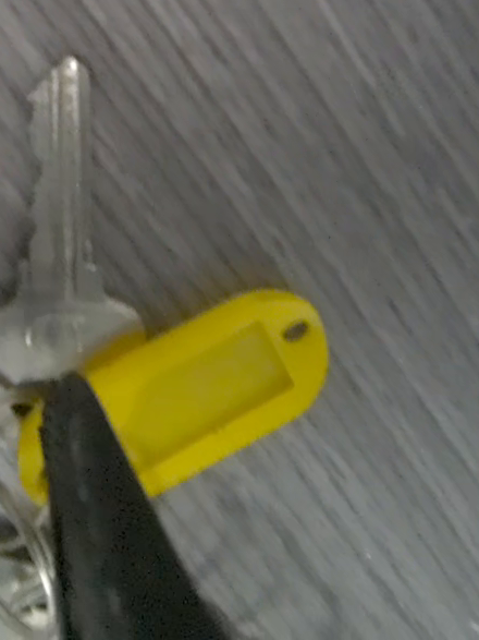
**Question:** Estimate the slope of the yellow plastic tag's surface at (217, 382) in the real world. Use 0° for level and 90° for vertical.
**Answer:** 7°.

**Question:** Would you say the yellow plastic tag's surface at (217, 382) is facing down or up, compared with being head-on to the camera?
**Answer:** Down.

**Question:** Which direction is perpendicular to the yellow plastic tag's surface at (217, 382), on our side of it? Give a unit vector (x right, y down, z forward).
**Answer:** x=0.36, y=0.46, z=-0.82

